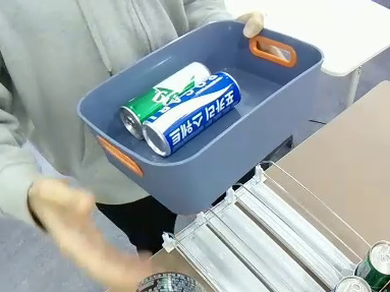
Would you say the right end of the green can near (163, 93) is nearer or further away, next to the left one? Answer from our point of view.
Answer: Further away
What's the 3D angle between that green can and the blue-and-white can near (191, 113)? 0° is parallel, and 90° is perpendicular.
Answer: 4°
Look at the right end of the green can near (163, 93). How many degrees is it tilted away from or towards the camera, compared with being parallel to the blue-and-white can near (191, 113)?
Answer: Towards by 4°
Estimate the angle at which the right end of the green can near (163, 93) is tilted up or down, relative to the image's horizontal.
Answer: Up by 34°
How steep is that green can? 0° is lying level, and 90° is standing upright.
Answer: 1°
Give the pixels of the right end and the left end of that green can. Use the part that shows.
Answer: (205, 66) and (121, 122)
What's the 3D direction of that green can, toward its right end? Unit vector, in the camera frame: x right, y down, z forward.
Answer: (0.72, -0.57, 0.40)
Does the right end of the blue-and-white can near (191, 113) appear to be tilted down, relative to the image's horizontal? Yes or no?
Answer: No
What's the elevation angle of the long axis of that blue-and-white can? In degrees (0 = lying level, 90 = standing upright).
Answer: 0°
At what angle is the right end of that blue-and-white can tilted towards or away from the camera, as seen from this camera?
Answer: Away by 30°
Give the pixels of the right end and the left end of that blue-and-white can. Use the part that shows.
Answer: (234, 81) and (149, 146)
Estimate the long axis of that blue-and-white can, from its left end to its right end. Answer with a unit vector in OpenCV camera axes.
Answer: (0.68, -0.58, 0.45)
